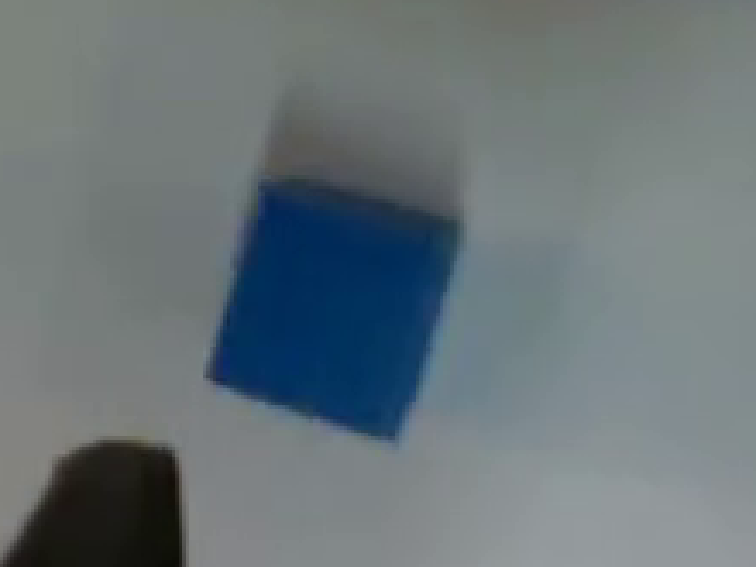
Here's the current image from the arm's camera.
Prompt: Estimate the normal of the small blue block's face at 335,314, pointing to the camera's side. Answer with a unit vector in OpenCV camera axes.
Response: x=-0.13, y=0.14, z=-0.98

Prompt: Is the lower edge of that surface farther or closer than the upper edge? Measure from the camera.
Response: Farther

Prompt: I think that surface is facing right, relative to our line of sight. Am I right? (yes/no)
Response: No

